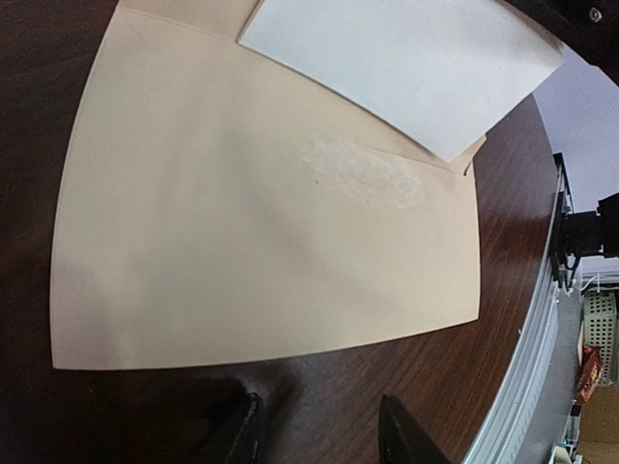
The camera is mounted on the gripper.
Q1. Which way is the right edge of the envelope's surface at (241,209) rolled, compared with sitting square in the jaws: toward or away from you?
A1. Away.

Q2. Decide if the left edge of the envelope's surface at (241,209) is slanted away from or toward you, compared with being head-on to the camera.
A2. Toward.

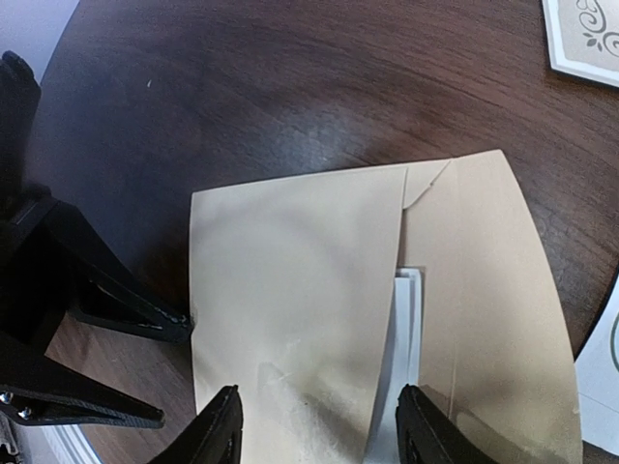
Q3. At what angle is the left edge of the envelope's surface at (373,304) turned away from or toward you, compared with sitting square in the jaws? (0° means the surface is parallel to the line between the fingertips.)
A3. 25° away.

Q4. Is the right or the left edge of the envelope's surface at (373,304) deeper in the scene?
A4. Left.

